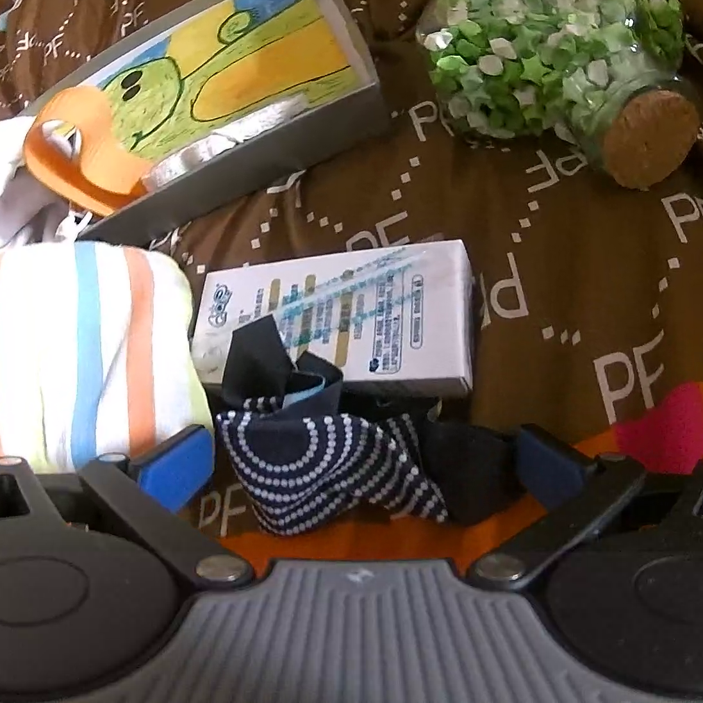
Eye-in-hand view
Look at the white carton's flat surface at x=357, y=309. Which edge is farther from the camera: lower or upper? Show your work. Normal (right, down, forward): x=-0.36, y=-0.30, z=-0.88
Result: the upper edge
